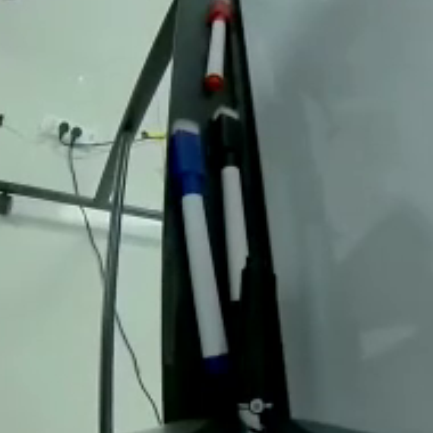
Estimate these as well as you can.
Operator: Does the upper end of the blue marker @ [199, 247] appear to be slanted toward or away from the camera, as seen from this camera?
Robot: away
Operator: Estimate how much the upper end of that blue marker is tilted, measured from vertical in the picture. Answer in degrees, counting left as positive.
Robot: 8
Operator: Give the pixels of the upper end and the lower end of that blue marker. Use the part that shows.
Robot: [183, 121] and [218, 373]
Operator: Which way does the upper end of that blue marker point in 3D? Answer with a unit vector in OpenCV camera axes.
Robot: x=-0.14, y=-0.83, z=0.53
